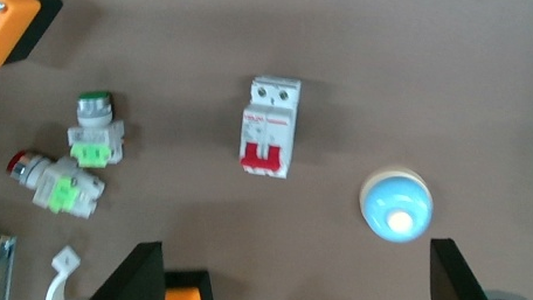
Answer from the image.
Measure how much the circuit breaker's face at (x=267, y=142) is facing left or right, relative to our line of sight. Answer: left by 7 deg
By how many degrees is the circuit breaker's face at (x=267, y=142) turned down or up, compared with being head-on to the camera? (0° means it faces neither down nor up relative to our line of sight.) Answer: down by 12 deg
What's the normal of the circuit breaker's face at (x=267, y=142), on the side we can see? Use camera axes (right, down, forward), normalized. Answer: (-0.13, 0.22, -0.97)
